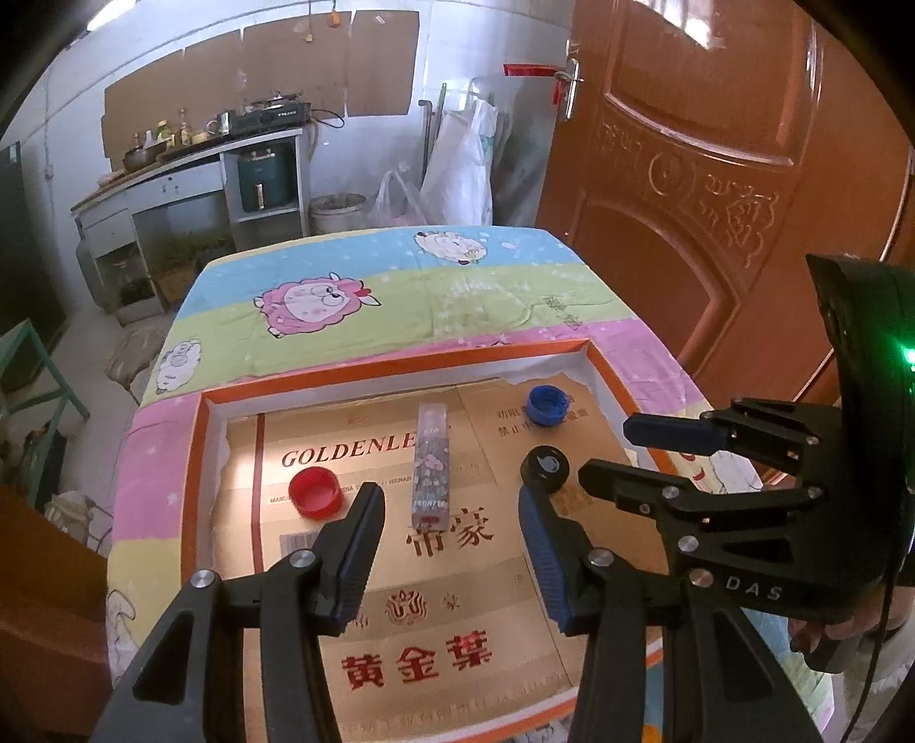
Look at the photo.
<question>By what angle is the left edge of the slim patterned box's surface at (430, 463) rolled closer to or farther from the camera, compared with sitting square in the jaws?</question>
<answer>Closer by 5 deg.</answer>
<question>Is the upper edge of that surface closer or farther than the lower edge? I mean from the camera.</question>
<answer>Farther.</answer>
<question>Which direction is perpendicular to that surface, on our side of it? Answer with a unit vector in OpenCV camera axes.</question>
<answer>[0.11, -0.75, -0.65]</answer>
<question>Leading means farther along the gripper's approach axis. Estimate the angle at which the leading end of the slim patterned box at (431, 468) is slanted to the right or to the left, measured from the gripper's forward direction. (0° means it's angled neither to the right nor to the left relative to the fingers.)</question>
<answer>Left by 1 deg.</answer>
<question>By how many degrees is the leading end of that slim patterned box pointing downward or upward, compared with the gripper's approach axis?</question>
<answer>Up by 31 deg.</answer>
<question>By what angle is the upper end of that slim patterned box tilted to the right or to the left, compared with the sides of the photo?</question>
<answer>Right by 2 deg.</answer>
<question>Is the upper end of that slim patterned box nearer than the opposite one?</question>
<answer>No.</answer>
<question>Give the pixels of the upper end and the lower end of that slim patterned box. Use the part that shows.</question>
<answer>(433, 403) and (429, 533)</answer>
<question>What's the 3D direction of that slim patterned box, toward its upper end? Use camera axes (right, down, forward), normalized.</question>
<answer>[-0.02, -0.67, 0.74]</answer>
